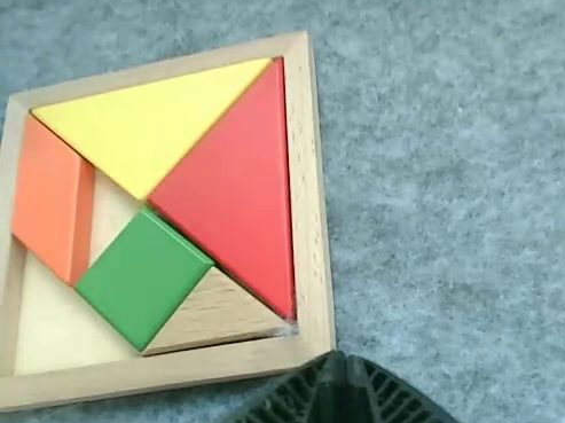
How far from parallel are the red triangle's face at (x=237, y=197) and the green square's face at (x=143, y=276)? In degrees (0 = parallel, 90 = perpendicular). 2 degrees
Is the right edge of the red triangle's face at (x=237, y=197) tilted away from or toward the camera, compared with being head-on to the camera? toward
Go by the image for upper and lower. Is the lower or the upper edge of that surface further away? upper
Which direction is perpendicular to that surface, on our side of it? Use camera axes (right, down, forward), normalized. x=-0.33, y=-0.40, z=-0.86
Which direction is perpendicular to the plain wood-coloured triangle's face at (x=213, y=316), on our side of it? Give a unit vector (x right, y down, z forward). x=-0.34, y=-0.37, z=-0.86
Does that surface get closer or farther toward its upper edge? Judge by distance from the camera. farther
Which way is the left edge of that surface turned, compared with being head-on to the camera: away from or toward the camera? away
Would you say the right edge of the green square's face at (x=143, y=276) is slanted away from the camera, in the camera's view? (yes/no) no
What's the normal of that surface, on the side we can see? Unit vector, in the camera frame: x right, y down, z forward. x=-0.36, y=-0.38, z=-0.85
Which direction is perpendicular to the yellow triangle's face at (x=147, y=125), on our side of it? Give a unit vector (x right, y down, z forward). x=-0.34, y=-0.42, z=-0.84
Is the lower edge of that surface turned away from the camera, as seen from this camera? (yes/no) no
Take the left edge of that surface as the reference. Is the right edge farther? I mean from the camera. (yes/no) no
